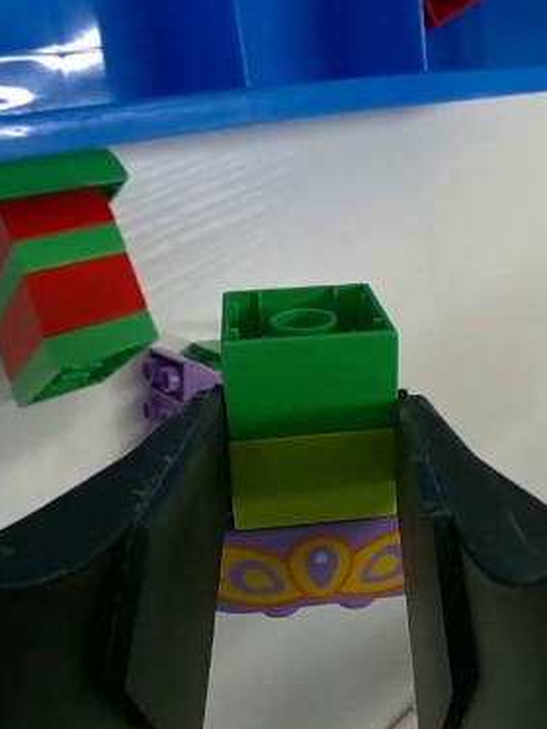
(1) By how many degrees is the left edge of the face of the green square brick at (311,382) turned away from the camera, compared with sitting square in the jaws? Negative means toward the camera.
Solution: -7
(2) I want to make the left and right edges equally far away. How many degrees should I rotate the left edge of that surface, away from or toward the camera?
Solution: Turn it away from the camera by 5 deg
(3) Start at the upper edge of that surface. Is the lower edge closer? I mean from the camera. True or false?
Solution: False
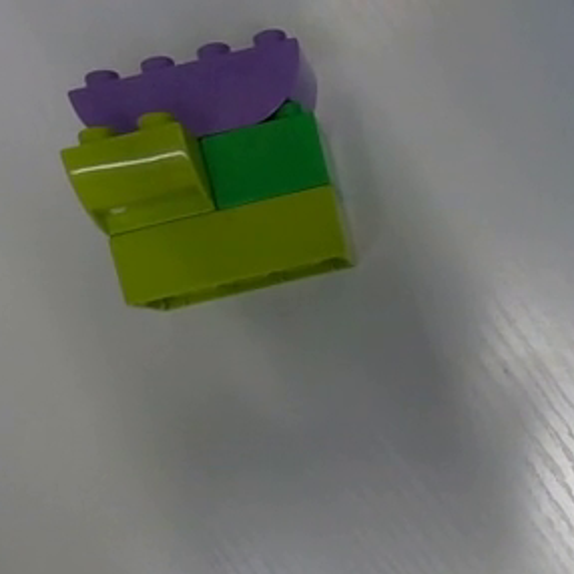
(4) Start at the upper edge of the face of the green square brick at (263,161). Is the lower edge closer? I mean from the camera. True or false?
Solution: True
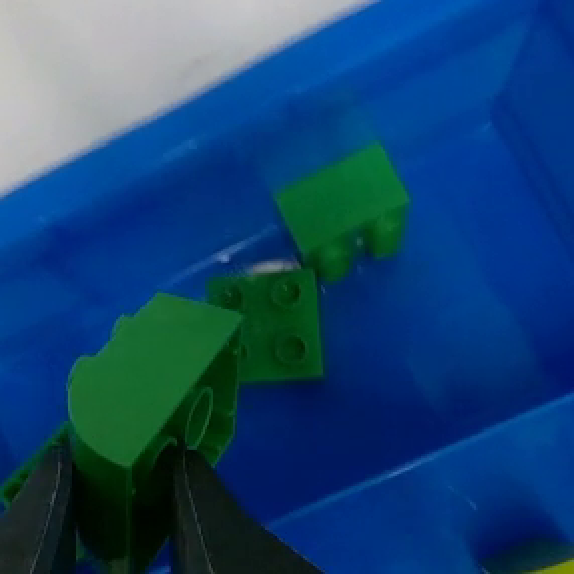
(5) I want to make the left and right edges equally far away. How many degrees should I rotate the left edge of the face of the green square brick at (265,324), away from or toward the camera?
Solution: Turn it toward the camera by 4 deg
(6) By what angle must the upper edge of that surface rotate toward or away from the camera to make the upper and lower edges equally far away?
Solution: Turn it toward the camera by 8 deg
